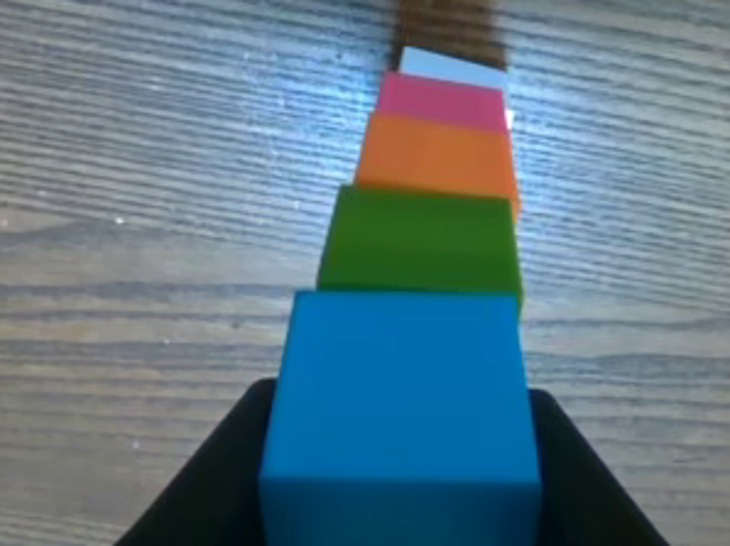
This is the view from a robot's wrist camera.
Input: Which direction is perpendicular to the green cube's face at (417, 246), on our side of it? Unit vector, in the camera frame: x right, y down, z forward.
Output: x=0.03, y=-0.81, z=-0.59
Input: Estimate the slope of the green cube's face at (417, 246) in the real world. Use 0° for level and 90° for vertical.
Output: 87 degrees.
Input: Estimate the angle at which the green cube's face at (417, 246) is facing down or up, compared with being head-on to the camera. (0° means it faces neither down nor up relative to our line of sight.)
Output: Up by 56 degrees.
